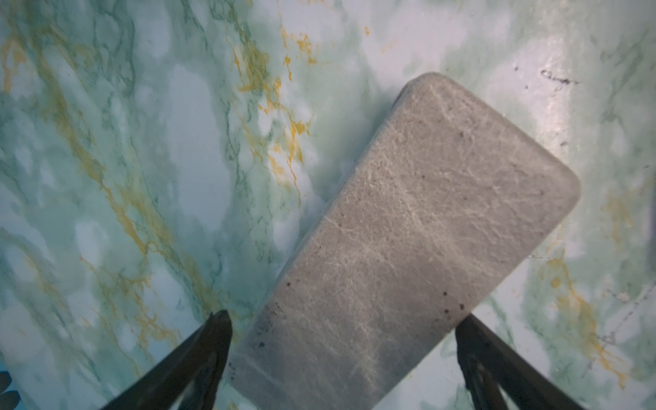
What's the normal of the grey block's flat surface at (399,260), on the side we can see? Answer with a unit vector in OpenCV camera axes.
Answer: (-0.19, 0.26, -0.95)
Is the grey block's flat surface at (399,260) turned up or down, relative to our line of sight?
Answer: Down.
